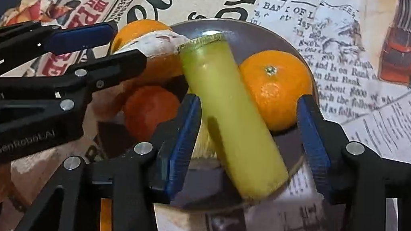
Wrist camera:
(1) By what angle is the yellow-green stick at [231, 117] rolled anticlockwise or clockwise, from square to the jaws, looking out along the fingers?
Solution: Anticlockwise by 28 degrees
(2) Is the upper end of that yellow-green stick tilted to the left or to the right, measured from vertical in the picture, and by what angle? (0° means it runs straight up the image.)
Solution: Left by 24 degrees
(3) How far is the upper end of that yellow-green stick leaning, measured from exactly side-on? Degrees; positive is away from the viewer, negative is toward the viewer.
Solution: 0
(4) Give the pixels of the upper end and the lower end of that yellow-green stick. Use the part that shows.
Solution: [197, 35] and [269, 196]
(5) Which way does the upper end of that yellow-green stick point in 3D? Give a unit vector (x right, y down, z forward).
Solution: x=-0.38, y=-0.92, z=0.05
